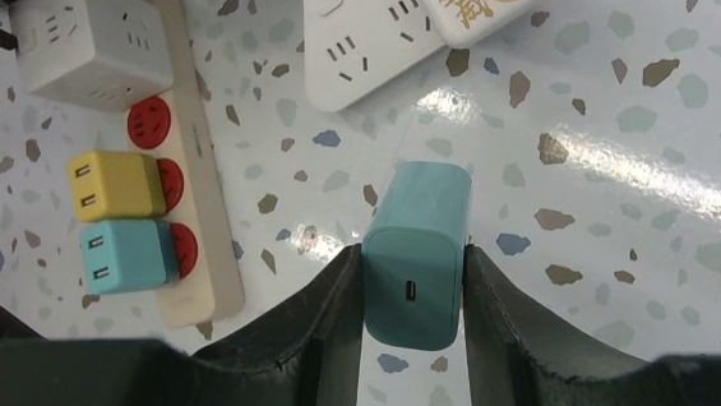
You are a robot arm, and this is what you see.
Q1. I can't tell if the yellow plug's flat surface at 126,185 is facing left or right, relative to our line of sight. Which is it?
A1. Right.

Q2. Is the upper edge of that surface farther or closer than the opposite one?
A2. Farther.

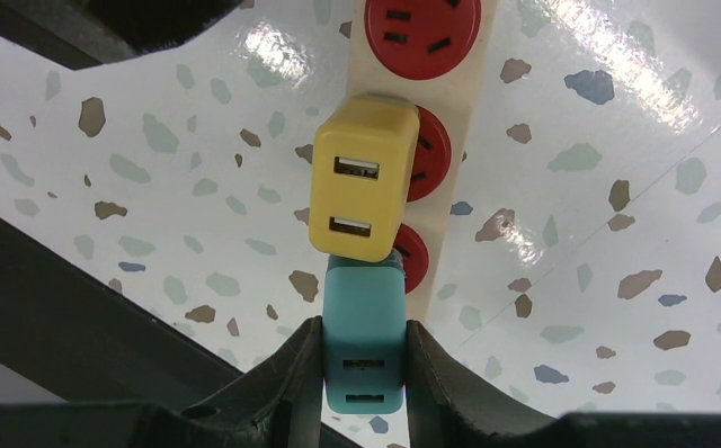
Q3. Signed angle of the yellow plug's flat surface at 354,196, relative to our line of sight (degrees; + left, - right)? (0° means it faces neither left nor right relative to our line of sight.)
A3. 11

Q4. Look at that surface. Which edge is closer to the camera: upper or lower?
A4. Upper.

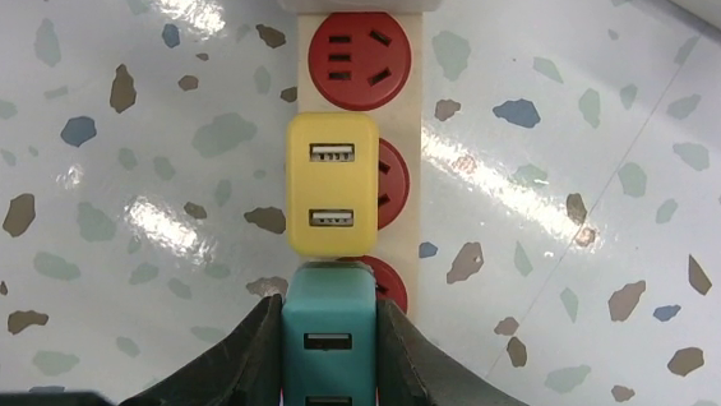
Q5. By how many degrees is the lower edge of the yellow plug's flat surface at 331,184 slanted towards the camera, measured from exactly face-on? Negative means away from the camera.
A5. 0

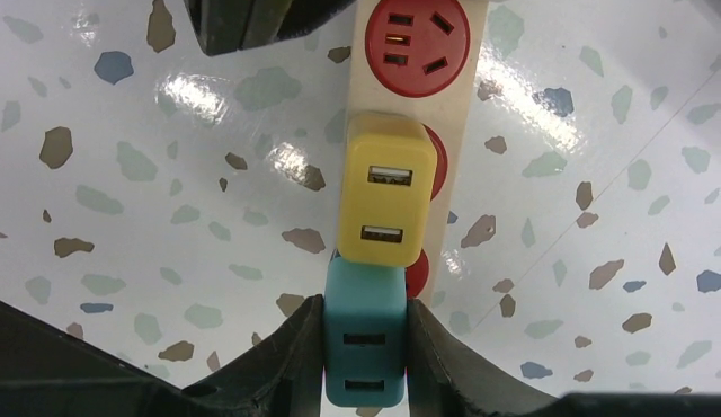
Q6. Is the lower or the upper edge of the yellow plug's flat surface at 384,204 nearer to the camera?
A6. Upper.

